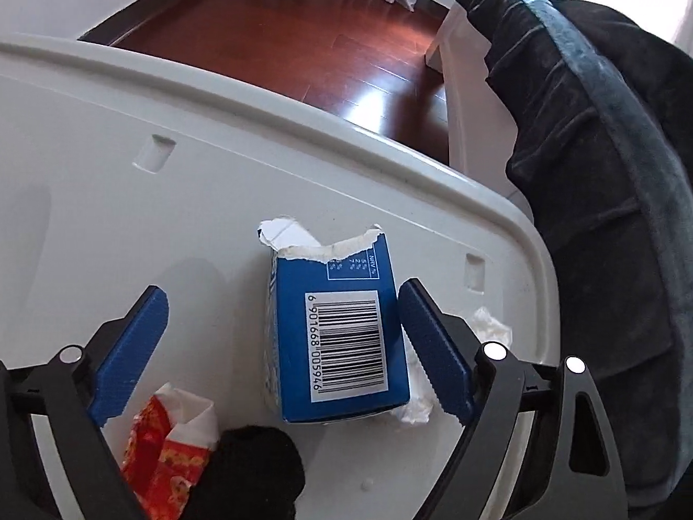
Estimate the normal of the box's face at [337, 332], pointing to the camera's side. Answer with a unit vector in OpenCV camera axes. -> (0.32, -0.35, -0.88)
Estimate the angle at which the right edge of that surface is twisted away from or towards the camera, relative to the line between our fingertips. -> 8° away
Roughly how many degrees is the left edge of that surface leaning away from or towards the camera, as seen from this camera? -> 18° towards
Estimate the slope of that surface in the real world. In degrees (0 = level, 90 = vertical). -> 2°
